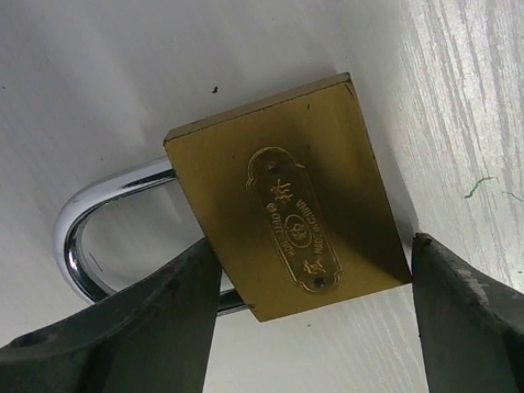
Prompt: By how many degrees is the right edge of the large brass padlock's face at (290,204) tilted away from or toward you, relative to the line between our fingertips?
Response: 0 degrees

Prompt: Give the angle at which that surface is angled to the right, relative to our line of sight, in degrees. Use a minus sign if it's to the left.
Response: -3

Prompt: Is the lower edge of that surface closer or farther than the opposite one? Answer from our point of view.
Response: farther

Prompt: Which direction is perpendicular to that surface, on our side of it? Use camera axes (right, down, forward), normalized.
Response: (-0.09, 0.48, -0.87)

